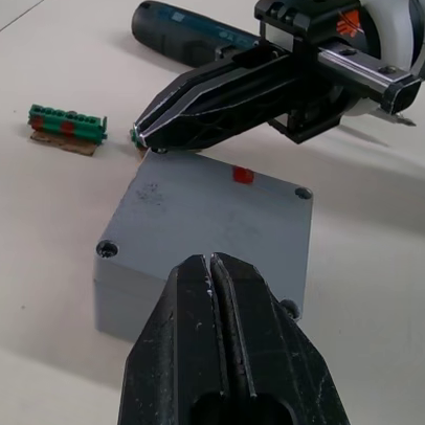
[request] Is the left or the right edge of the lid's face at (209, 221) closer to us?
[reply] Left
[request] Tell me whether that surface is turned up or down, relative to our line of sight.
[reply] Up
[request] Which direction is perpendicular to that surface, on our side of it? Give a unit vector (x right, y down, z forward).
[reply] [0.23, -0.65, -0.73]
